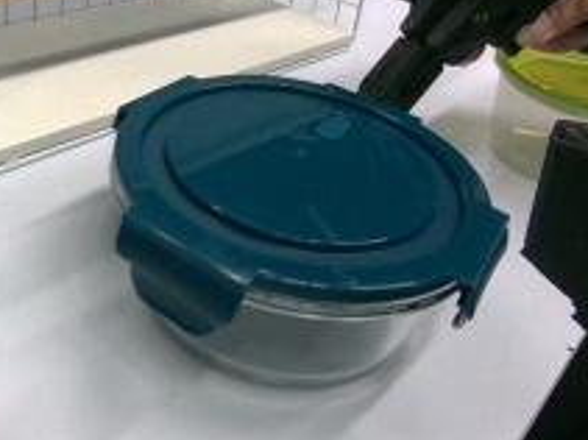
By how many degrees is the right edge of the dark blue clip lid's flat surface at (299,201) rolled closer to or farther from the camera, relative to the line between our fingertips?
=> 7° farther from the camera.
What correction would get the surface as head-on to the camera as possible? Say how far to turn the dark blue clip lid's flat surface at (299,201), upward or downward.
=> Turn it 55° downward.
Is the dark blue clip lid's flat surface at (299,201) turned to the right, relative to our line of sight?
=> Yep.
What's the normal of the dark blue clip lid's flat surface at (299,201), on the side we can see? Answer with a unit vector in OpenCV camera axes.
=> (0.22, -0.78, -0.59)
